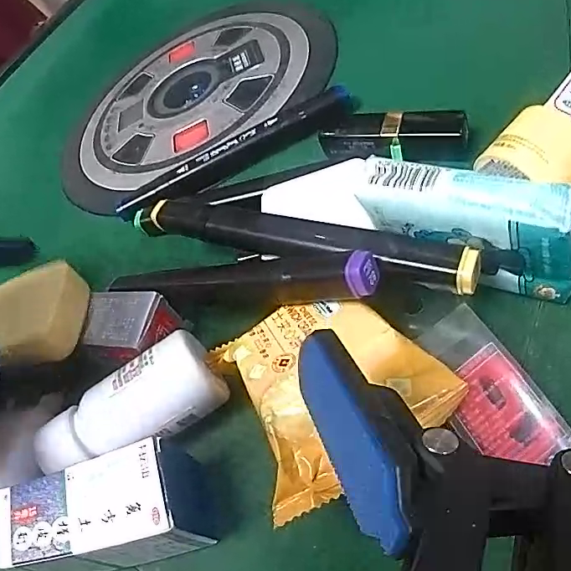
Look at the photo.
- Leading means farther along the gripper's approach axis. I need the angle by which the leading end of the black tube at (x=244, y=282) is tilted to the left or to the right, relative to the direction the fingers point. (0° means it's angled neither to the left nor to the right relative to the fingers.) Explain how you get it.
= Ends: left (x=108, y=286); right (x=379, y=274)
Axis, right to left (right, down, forward): (-0.88, 0.03, 0.48)
Fingers: (-0.25, -0.41, 0.88)
Result: left by 49 deg
